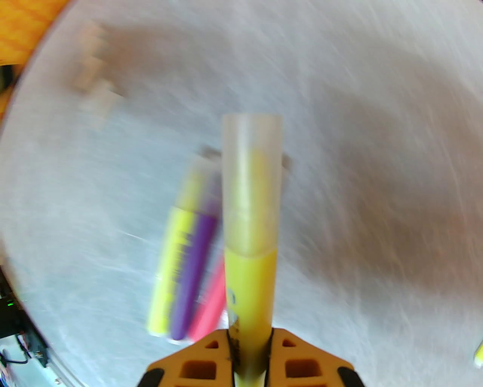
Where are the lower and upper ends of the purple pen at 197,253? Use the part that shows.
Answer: 176,340 and 222,165
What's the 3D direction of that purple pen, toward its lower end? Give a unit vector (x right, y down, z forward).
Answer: [-0.27, 0.96, -0.09]
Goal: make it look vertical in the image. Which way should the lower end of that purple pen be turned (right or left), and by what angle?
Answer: Turn it right by 15°.
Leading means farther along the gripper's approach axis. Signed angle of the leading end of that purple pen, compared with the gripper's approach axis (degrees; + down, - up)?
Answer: -60
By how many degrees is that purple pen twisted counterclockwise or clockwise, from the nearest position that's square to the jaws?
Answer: Clockwise by 18°.
